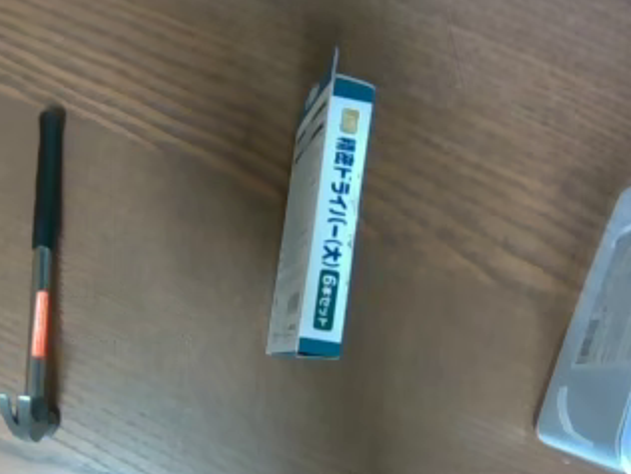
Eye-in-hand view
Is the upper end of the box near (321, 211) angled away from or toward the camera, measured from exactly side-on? away from the camera
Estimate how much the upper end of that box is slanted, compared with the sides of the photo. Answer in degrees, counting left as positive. -8
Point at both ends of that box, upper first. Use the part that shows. (344, 51) and (299, 359)
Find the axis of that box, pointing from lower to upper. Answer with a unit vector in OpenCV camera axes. (0.13, -0.97, 0.20)
